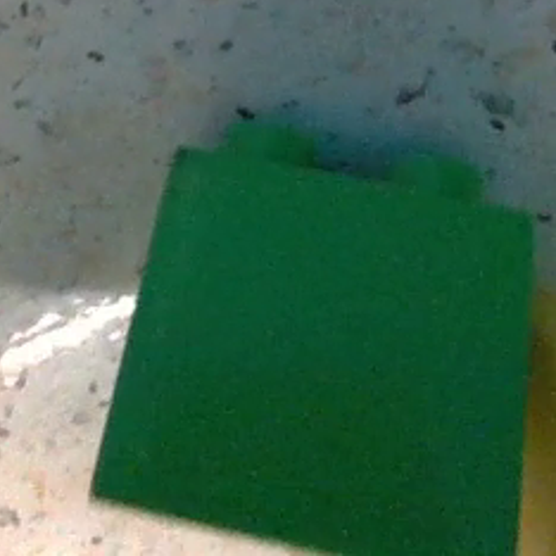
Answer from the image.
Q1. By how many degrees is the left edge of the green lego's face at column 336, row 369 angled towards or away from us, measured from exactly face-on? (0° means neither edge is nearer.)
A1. 7° towards us

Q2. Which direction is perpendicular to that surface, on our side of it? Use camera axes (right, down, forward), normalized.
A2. x=0.06, y=-0.11, z=-0.99

